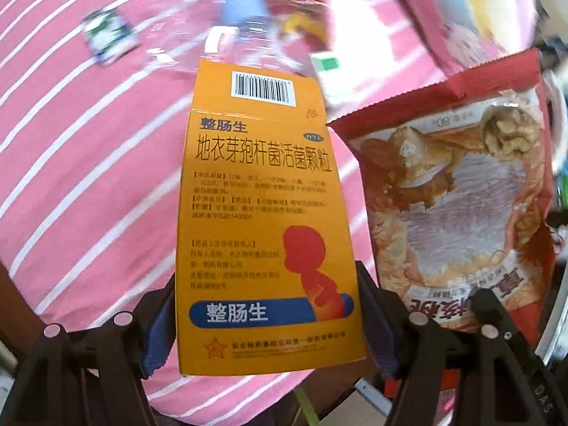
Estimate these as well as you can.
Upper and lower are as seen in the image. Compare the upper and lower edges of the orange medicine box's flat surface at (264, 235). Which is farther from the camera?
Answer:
upper
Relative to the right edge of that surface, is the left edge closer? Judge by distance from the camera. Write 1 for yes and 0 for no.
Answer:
1
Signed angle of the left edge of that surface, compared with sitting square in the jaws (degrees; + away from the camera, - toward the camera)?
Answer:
-12
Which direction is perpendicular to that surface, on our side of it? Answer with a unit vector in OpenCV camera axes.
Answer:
[0.27, -0.35, -0.89]
